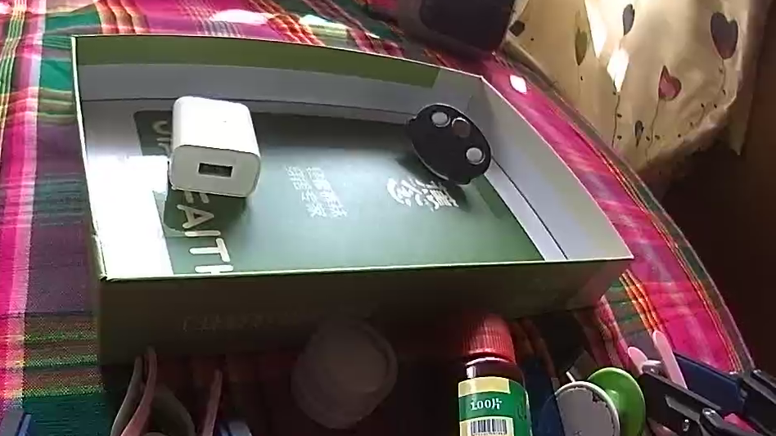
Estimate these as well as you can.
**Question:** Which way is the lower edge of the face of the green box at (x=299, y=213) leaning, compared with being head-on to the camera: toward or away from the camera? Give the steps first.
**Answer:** Normal (right, down, forward): [0.41, -0.72, -0.56]
Result: Toward the camera.

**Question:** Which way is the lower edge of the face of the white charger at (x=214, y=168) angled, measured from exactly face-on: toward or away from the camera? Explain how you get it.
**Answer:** Normal (right, down, forward): [0.32, 0.57, -0.76]
Result: Away from the camera.

